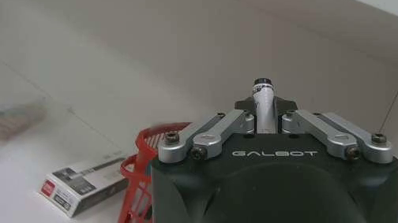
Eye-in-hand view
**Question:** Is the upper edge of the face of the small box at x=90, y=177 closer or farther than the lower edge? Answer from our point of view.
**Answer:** farther

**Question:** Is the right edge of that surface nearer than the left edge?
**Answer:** no

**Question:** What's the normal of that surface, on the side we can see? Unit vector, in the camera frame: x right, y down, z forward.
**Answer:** [0.42, -0.88, -0.23]

